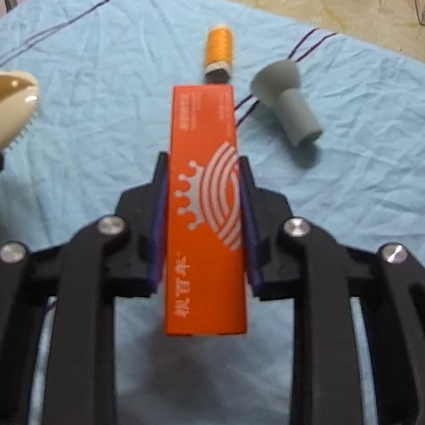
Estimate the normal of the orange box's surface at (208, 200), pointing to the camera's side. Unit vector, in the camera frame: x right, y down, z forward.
x=0.01, y=-0.27, z=-0.96
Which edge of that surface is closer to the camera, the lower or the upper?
The lower edge
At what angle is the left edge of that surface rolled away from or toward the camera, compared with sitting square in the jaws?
2 degrees away from the camera
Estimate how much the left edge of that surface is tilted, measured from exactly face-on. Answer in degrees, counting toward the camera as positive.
0
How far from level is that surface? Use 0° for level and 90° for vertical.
9 degrees
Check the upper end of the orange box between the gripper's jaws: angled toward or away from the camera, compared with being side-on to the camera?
Away from the camera
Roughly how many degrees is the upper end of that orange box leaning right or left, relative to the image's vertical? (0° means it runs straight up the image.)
2 degrees left
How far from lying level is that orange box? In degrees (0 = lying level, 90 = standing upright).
9 degrees
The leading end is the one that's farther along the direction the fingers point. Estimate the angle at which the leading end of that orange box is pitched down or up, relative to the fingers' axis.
38 degrees up
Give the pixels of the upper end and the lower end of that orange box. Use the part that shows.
(201, 84) and (208, 335)
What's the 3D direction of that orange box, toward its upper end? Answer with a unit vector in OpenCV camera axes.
x=-0.04, y=-0.96, z=0.27
